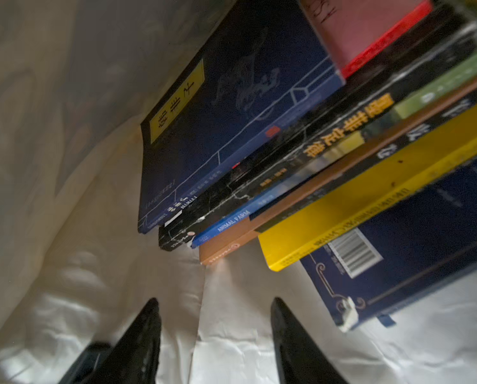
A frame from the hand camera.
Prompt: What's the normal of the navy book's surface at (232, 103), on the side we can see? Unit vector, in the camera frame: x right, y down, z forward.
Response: [-0.65, -0.31, -0.69]

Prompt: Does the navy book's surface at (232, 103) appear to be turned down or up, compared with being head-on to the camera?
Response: Up.

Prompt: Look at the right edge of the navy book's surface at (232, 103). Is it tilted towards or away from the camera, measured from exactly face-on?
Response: Towards the camera.

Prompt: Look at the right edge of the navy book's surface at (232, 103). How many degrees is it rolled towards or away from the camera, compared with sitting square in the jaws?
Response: Towards the camera by 48 degrees.

